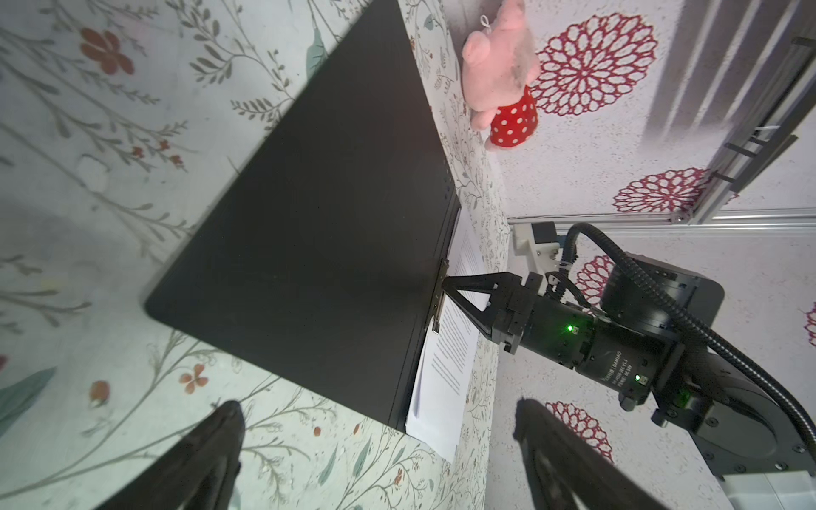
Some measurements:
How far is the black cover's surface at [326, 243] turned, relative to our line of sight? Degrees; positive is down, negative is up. 0
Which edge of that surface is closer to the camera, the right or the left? The left edge.
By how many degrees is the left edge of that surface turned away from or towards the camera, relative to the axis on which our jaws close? Towards the camera by 57°.
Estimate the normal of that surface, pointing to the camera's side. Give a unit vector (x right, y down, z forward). (0.88, 0.02, -0.47)
